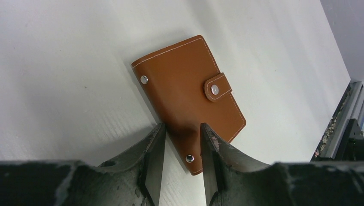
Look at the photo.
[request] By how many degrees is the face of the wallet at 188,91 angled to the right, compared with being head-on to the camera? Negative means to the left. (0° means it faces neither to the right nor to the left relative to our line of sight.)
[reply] 36
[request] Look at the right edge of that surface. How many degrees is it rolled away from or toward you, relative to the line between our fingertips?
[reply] Away by 34 degrees
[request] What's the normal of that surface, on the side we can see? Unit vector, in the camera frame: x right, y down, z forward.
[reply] (0.55, -0.14, -0.83)
